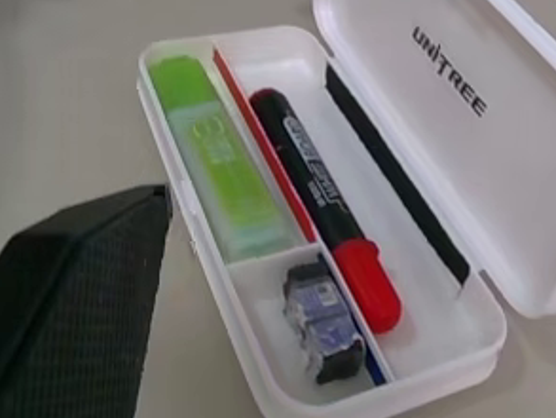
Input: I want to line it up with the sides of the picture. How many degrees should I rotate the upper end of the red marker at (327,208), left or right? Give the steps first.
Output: Ends: upper (261,91); lower (394,326)
Result: Turn it 30° right.
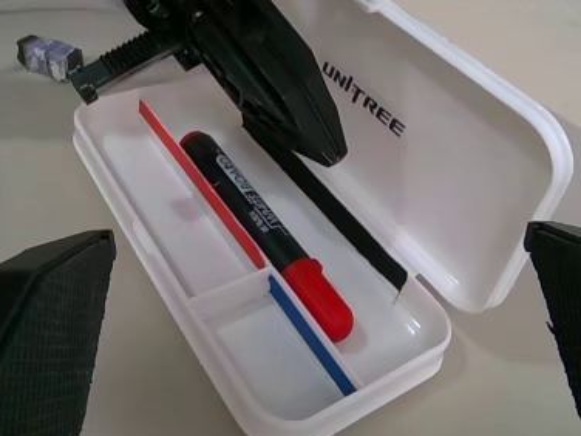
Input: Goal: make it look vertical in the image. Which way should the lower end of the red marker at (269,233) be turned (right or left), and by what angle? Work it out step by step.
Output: Ends: lower (350,334); upper (189,133)
Result: Turn it 39° left.
